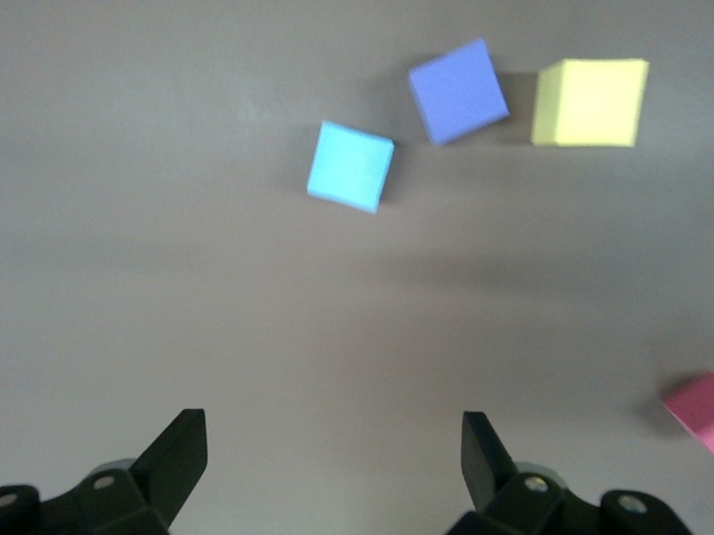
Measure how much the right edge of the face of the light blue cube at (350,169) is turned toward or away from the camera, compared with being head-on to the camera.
toward the camera by 3 degrees

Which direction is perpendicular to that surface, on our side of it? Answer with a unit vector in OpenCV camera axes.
(-0.04, 0.27, -0.96)

